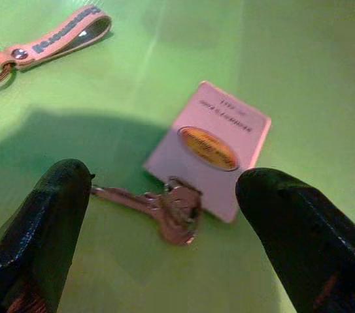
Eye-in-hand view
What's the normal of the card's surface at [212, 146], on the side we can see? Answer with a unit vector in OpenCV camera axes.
[0.31, -0.49, -0.81]
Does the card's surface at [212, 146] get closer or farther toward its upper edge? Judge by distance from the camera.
farther
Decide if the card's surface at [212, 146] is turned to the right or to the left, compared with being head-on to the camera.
to the right
